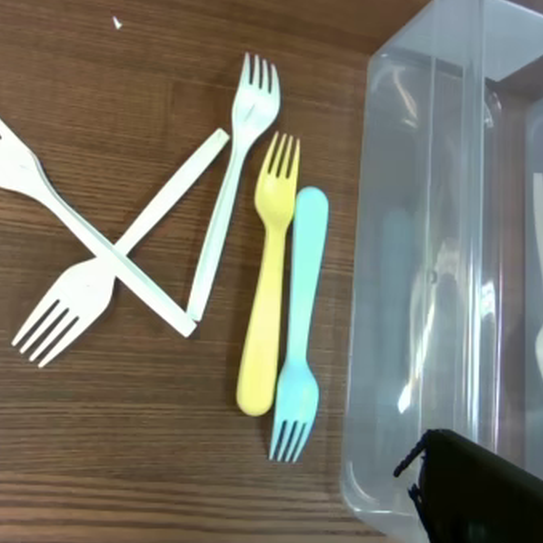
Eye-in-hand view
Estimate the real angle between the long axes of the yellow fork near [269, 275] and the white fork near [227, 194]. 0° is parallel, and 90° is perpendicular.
10°.

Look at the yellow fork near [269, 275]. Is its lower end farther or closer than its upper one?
Closer.

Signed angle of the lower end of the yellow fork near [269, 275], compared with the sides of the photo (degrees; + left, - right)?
6

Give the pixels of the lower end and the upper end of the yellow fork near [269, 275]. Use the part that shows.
[255, 416] and [283, 134]

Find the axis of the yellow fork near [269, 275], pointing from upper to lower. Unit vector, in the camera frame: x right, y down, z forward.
x=-0.10, y=0.97, z=-0.23

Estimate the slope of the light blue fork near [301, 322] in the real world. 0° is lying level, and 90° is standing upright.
2°.

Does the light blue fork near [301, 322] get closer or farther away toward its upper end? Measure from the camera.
Farther away.

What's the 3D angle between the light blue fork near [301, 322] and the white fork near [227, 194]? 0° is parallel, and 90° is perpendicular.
10°.

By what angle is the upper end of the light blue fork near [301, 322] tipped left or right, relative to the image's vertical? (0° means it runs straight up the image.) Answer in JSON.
{"direction": "right", "degrees": 5}

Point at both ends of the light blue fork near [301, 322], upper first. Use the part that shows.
[312, 188] and [289, 462]

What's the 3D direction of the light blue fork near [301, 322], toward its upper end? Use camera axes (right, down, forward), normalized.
x=0.09, y=-0.96, z=0.25

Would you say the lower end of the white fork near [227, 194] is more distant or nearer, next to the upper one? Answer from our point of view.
Nearer.

